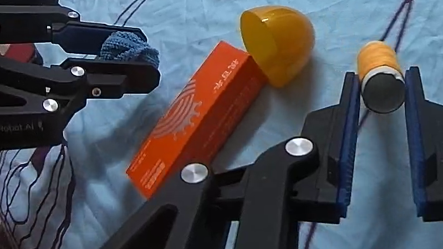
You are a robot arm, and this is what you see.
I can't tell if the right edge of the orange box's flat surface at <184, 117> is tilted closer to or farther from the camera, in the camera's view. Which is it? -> Closer.
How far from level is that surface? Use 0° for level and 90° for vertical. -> 3 degrees.
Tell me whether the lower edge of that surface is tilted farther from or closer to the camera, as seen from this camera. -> Closer.
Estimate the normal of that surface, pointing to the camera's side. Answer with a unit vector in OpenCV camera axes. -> [-0.49, -0.39, -0.78]
